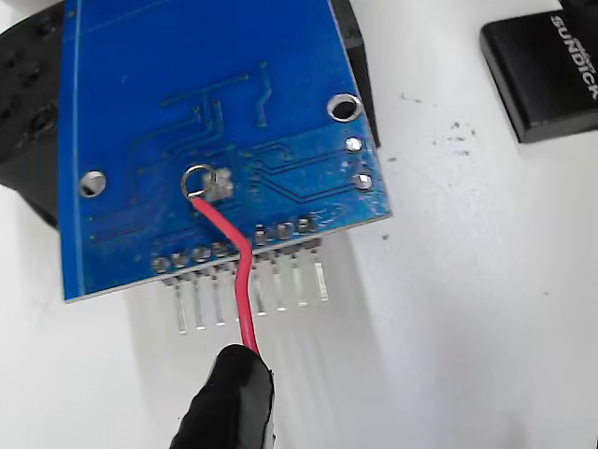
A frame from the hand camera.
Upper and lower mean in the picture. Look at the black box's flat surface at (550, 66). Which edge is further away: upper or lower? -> upper
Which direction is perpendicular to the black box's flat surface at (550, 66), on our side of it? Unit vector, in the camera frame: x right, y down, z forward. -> x=-0.21, y=-0.37, z=-0.91
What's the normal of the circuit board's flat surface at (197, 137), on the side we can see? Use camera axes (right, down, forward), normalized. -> x=-0.18, y=-0.37, z=-0.91
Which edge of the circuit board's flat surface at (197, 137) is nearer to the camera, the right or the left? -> right
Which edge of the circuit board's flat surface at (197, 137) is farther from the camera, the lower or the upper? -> upper
